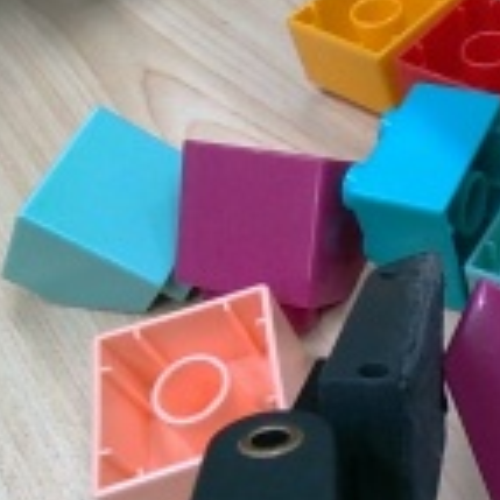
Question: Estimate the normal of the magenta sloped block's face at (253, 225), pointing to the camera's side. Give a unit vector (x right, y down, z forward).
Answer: [-0.51, 0.07, -0.86]

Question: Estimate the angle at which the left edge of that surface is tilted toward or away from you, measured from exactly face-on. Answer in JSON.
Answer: {"direction": "away", "degrees": 31}

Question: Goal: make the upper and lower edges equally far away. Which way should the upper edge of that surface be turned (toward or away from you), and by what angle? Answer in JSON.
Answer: {"turn": "away", "degrees": 3}

